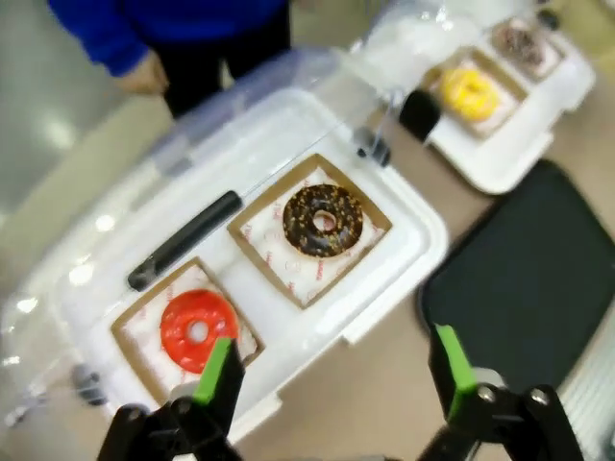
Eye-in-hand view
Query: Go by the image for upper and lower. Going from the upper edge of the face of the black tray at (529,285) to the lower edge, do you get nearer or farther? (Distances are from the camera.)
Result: nearer
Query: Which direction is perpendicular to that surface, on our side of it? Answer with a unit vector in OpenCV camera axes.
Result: x=0.01, y=-0.26, z=-0.97
